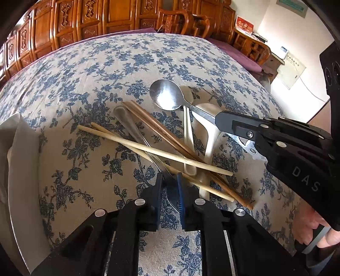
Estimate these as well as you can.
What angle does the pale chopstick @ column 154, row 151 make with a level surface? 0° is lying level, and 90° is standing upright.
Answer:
3°
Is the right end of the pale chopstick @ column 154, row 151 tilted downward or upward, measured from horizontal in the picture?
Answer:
Down
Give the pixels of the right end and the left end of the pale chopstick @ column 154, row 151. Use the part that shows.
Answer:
column 232, row 174 and column 77, row 125
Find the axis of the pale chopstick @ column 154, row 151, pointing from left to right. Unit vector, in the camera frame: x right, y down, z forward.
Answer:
x=0.96, y=0.29, z=-0.05
